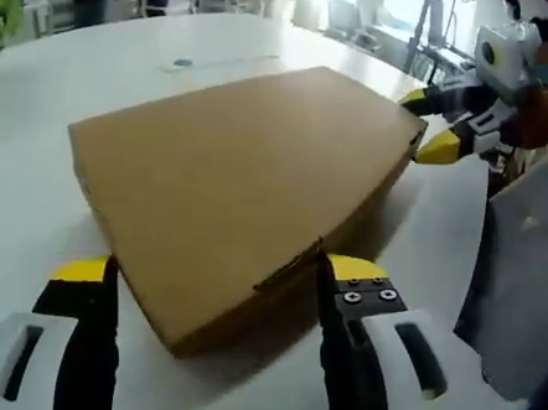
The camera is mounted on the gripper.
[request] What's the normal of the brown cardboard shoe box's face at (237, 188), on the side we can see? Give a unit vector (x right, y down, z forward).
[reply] [0.21, -0.65, -0.73]
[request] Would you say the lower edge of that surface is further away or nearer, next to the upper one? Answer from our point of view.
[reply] Nearer
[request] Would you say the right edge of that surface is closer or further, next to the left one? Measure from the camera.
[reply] Further
